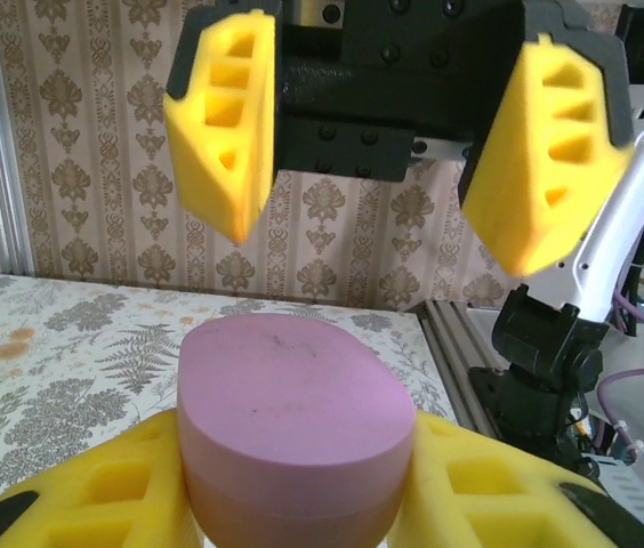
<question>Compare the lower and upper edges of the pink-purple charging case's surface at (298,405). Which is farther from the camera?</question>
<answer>upper</answer>
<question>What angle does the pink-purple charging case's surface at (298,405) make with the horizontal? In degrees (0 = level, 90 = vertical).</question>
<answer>3°</answer>
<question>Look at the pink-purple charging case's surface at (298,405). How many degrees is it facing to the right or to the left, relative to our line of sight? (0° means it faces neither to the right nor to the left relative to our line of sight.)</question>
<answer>right by 8°</answer>
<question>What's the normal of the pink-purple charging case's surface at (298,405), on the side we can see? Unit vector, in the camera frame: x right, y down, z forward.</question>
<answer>(0.10, -0.94, -0.33)</answer>
